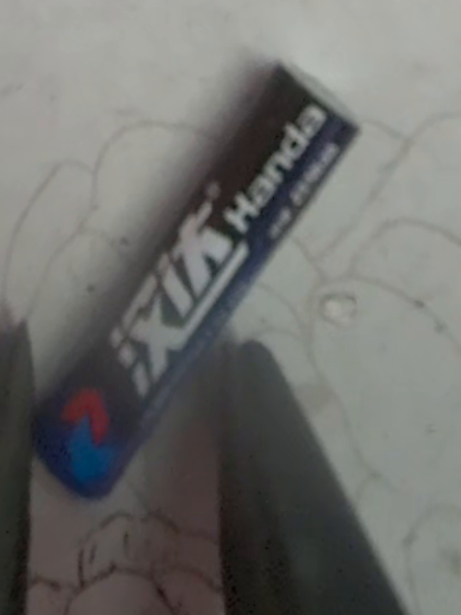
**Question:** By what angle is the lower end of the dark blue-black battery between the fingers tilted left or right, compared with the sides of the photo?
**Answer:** left by 35 deg

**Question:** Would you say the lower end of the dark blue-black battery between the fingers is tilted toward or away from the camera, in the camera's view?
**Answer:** away from the camera

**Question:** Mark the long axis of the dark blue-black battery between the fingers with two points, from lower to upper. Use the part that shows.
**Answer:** (57, 477) and (325, 96)

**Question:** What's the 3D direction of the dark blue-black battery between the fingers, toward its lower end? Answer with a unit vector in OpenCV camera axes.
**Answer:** [-0.61, 0.73, 0.30]

